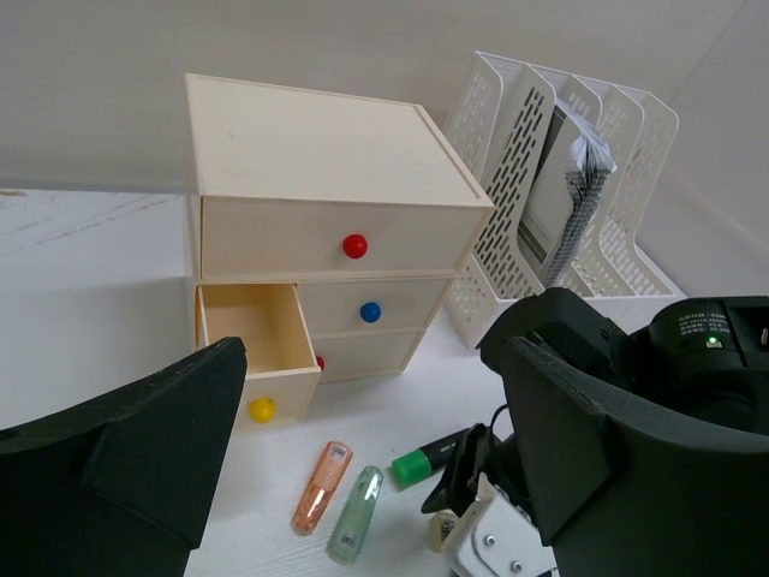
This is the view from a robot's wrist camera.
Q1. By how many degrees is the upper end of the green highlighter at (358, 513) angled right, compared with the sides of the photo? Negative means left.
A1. 22

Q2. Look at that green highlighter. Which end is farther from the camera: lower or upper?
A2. The upper end

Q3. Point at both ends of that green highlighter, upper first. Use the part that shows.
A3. (376, 467) and (338, 562)

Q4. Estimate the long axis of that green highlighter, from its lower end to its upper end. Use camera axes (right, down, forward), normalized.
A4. x=0.32, y=-0.55, z=0.77

